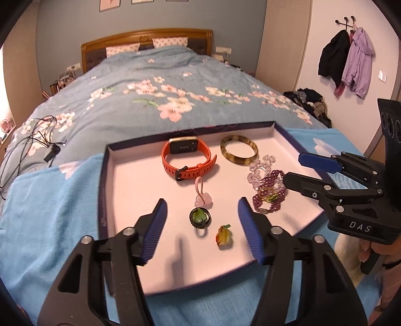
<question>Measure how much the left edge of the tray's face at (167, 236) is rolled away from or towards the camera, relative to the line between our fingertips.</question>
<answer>4 degrees towards the camera</answer>
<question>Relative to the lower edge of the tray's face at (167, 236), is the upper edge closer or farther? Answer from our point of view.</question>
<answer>farther</answer>
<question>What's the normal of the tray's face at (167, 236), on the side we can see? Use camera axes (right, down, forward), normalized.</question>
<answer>x=0.08, y=-0.70, z=-0.71</answer>
